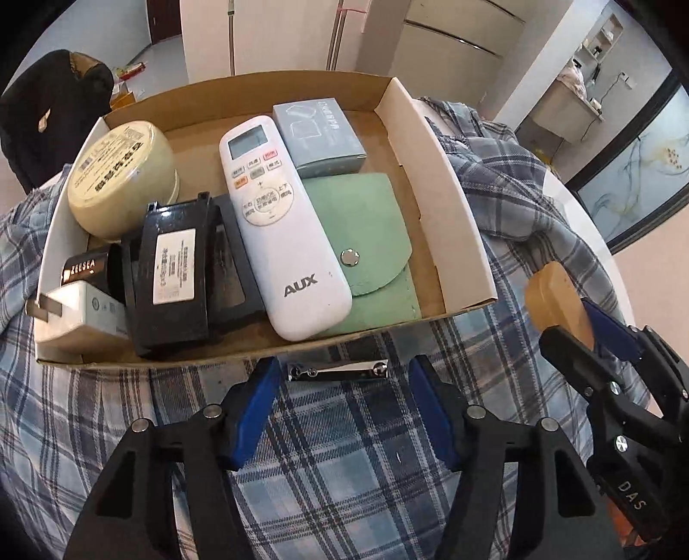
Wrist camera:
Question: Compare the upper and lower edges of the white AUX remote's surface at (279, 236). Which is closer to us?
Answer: the lower edge

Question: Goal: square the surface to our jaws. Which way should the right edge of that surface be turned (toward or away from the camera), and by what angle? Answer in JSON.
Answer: {"turn": "away", "degrees": 4}

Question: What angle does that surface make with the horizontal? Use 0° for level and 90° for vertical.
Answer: 17 degrees

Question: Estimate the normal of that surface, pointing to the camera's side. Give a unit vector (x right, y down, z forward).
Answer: (-0.06, -0.20, -0.98)

